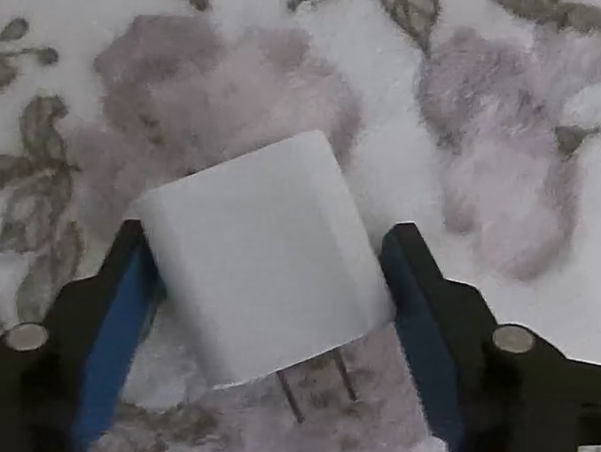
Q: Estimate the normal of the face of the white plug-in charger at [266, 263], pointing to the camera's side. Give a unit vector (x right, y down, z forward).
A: x=0.08, y=-0.07, z=-0.99
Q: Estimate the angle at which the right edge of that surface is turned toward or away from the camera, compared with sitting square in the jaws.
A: 0 deg
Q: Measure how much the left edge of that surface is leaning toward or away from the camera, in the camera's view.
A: toward by 1 deg
